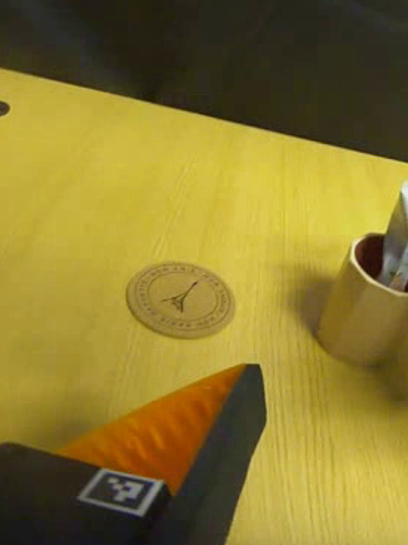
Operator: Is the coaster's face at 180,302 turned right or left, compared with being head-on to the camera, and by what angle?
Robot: 8° right
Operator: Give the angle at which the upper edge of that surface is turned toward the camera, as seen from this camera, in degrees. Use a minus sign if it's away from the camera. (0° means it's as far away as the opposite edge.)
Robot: -39
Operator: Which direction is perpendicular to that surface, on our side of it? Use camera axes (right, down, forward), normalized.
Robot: (0.15, -0.68, -0.72)
